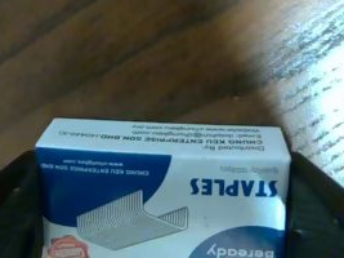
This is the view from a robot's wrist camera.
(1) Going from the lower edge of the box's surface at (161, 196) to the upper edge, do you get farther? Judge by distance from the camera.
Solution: no
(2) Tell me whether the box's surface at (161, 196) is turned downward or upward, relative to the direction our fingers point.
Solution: up
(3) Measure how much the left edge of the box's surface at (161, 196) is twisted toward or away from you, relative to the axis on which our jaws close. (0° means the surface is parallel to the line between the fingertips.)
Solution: 4 degrees away
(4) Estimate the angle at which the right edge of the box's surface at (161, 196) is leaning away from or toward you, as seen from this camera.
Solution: 4 degrees toward
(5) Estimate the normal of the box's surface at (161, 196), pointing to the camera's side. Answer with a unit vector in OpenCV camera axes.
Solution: [-0.04, 0.39, -0.92]
